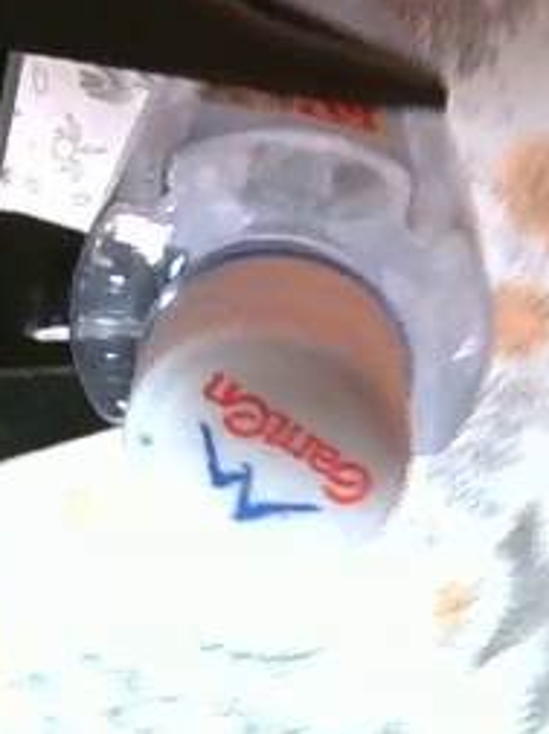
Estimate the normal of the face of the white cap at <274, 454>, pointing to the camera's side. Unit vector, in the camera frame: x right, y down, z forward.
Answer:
(0.02, 0.44, -0.90)
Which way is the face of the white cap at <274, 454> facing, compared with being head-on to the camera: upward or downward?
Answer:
downward
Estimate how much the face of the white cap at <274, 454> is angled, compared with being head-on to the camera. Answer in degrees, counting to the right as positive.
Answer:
1
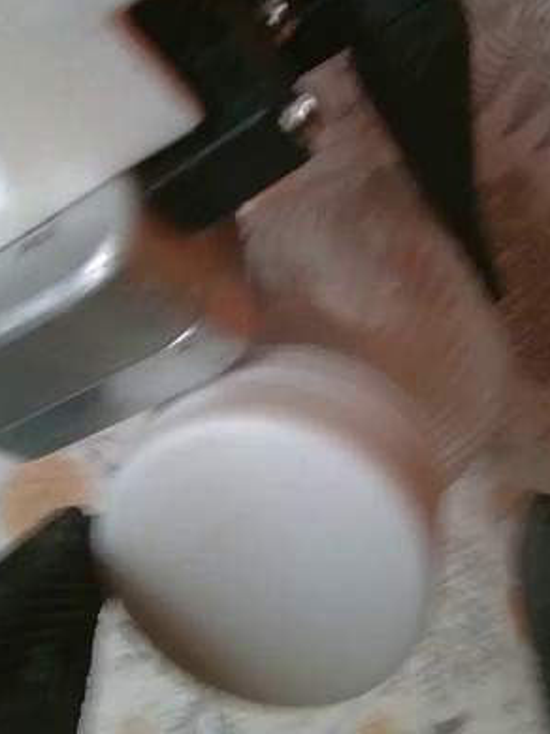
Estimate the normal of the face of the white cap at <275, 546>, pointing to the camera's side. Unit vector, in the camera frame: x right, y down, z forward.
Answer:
(-0.16, 0.26, -0.95)
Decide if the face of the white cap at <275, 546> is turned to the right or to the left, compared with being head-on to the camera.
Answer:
to the left
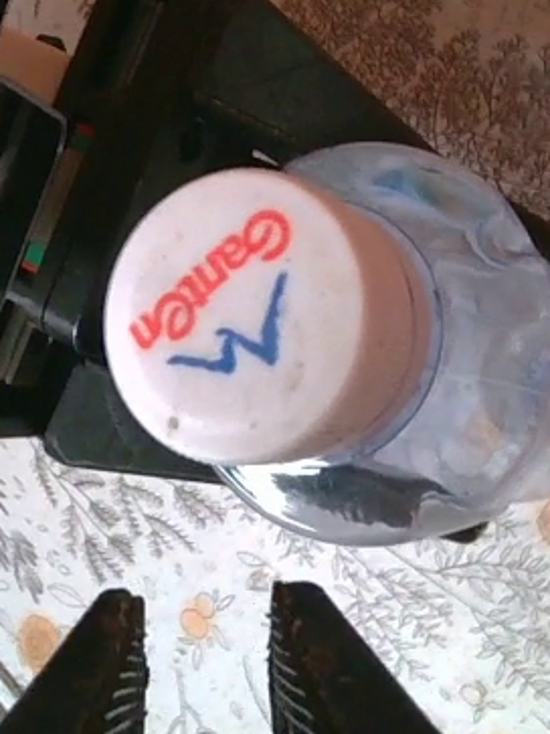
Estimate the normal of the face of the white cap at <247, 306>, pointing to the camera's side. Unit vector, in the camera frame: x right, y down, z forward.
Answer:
(-0.37, -0.07, -0.93)
